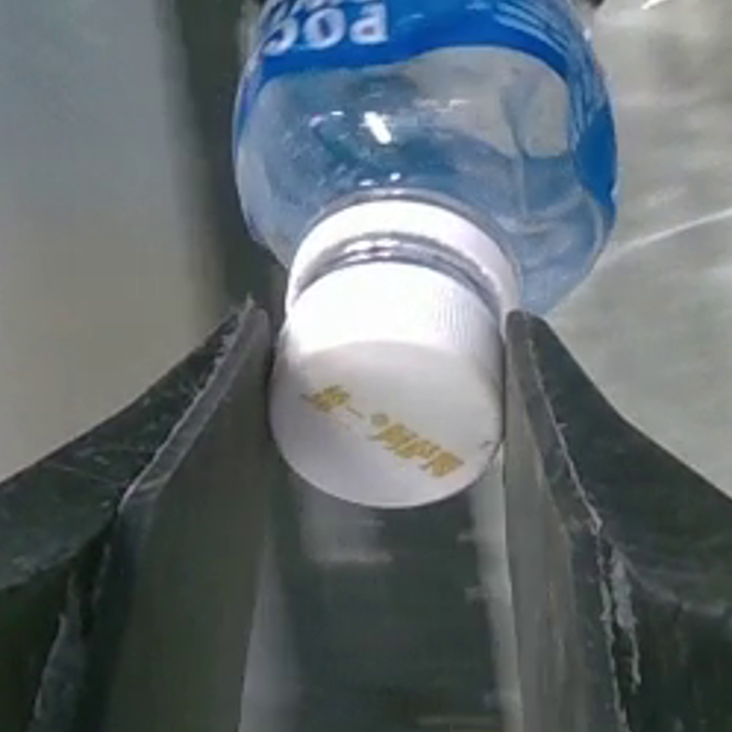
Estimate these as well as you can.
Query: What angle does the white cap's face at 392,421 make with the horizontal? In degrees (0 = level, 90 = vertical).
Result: 42 deg
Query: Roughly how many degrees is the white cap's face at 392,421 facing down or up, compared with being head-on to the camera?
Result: 41 deg down
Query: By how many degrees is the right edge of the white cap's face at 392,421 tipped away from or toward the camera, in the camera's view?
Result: 5 deg toward the camera
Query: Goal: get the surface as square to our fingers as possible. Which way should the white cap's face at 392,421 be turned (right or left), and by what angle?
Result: Turn it 2 deg right
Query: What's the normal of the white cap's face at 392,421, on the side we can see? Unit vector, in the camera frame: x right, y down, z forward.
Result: x=-0.08, y=0.62, z=-0.78
